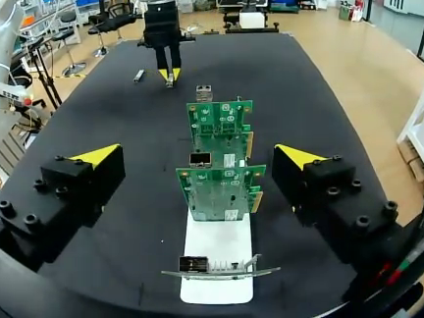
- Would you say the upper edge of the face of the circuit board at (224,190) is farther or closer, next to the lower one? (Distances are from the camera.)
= closer
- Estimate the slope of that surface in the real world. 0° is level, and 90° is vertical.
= 89 degrees
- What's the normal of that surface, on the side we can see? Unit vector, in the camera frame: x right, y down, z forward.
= [-0.01, 0.81, -0.59]
